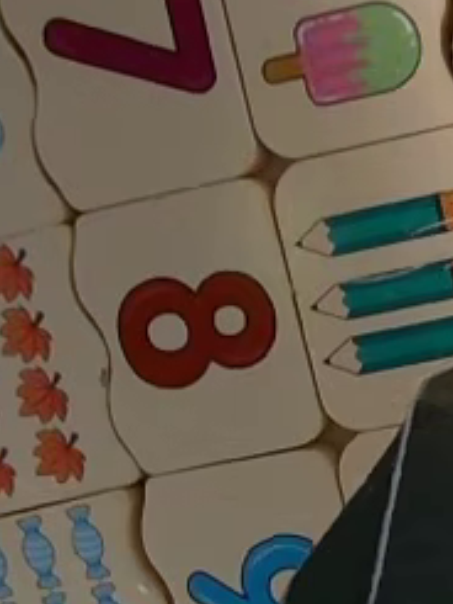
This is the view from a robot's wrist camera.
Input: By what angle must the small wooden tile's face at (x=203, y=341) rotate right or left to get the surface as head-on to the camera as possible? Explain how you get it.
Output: Normal (right, down, forward): [-0.40, 0.15, -0.90]
Result: turn it 25° right
